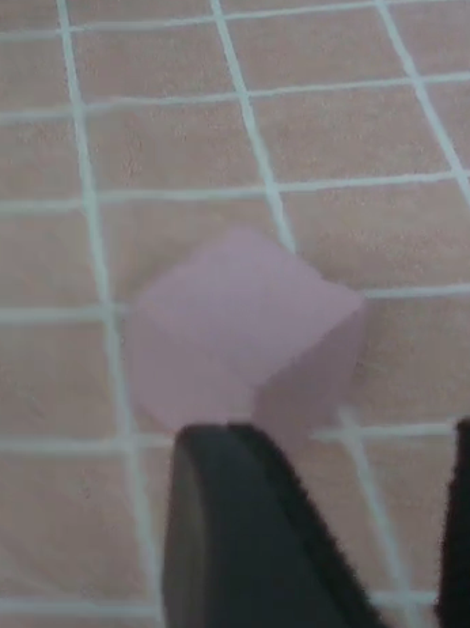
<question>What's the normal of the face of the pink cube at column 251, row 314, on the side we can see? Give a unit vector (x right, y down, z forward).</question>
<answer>x=0.06, y=-0.66, z=-0.75</answer>
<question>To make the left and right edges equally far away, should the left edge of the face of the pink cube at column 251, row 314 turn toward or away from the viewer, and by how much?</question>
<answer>Turn it 6 deg away from the viewer</answer>
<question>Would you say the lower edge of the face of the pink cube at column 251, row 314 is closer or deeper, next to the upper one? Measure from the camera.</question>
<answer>Closer</answer>
